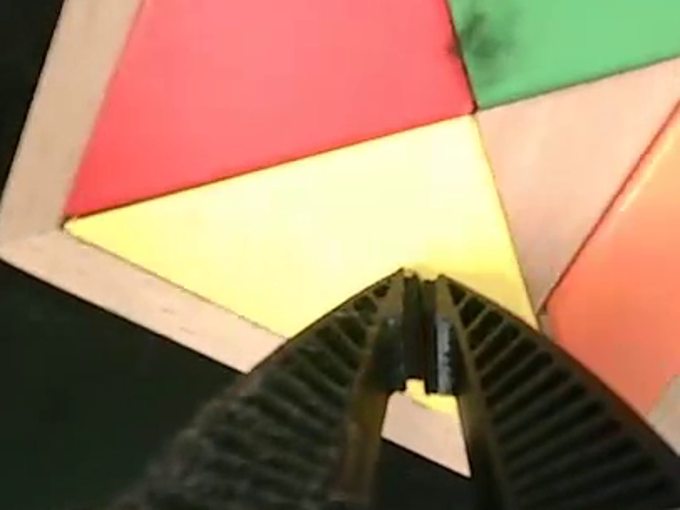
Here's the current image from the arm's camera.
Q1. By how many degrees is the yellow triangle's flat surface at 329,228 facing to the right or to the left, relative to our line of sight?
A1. 13° left

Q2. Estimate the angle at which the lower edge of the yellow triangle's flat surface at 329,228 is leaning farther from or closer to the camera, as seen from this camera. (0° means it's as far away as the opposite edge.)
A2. 25° farther

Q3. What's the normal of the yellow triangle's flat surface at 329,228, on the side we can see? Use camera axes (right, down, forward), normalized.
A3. (-0.19, 0.45, -0.87)

